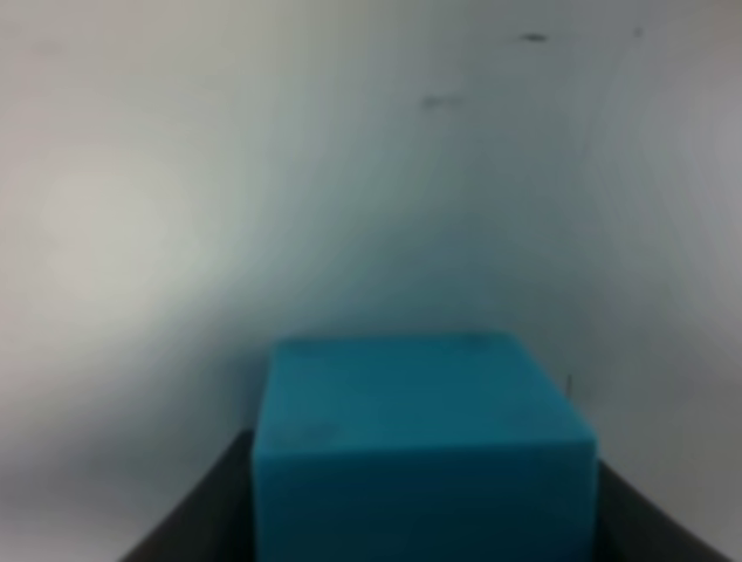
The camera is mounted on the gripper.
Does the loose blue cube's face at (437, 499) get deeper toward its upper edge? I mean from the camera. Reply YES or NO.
NO
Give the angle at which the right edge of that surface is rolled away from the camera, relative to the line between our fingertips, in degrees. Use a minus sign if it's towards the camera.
4
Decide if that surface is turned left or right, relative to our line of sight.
Right.
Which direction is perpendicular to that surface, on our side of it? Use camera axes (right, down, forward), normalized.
(0.10, 0.17, -0.98)
